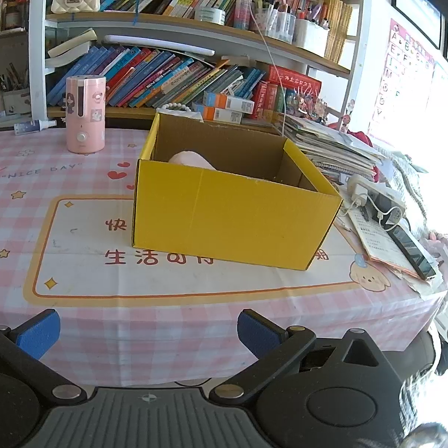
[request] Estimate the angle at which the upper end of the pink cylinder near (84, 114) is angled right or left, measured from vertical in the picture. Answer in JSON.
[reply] {"direction": "left", "degrees": 2}
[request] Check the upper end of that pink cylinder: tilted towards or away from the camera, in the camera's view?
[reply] Towards.
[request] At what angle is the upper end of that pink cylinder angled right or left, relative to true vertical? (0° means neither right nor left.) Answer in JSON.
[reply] {"direction": "left", "degrees": 2}
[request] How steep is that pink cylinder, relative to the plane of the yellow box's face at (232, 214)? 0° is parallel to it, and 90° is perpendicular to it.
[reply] 0°.
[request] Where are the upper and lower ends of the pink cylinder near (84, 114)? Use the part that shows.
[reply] (83, 75) and (86, 153)
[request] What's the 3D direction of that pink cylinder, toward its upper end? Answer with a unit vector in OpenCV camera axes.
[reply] x=0.22, y=-0.80, z=-0.56
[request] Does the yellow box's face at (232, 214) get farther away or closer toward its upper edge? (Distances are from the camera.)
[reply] Closer.
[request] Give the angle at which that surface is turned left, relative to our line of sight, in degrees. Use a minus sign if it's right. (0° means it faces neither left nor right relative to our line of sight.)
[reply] -8
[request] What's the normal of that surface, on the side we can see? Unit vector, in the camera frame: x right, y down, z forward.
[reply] x=0.09, y=0.59, z=-0.80
